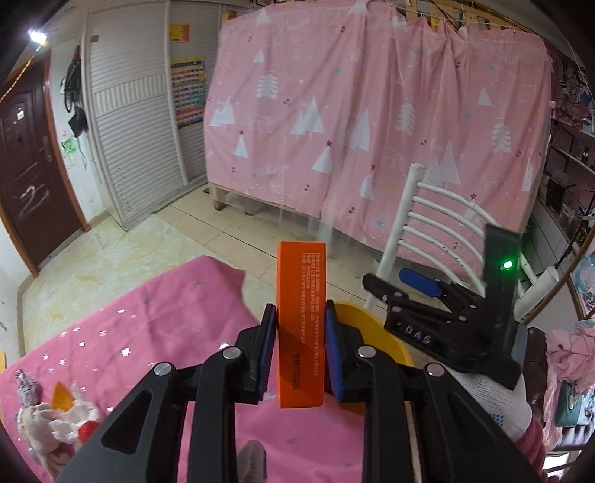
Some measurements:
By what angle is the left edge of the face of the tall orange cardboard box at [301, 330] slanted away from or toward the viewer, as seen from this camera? toward the viewer by 8 degrees
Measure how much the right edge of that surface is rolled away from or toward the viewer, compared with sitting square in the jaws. away from the viewer by 7 degrees
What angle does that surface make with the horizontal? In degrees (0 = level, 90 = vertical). 39 degrees
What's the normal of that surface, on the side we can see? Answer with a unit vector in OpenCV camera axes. (0.12, -0.19, -0.97)
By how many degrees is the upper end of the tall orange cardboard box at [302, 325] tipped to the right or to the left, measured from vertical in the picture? to the left by 1 degree
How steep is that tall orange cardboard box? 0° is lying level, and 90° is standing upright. 37 degrees
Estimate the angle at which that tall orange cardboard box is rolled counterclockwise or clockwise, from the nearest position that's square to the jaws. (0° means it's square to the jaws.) counterclockwise by 1 degree
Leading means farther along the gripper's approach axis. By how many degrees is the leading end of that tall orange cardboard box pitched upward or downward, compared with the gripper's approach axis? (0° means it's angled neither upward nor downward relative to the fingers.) upward by 65 degrees
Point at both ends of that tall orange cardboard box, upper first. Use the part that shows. [301, 240] and [303, 408]
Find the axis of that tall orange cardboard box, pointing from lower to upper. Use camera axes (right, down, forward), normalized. (-0.01, -0.98, 0.21)
